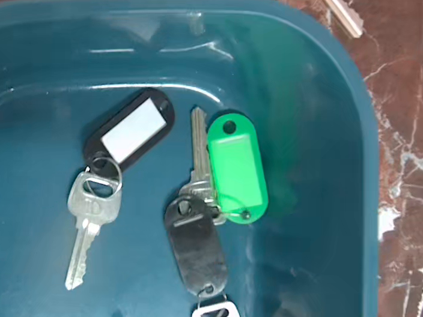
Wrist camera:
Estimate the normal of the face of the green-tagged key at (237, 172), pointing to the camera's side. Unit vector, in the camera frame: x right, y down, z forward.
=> (0.10, -0.09, -0.99)
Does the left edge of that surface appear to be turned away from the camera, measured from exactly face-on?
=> No
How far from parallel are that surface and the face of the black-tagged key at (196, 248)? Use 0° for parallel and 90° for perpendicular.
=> 12°
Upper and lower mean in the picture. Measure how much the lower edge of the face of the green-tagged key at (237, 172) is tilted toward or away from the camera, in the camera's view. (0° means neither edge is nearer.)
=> 3° toward the camera
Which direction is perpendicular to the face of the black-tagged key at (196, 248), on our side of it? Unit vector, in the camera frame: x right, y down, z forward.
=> (0.24, 0.05, -0.97)
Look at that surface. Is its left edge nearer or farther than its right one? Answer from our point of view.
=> Nearer
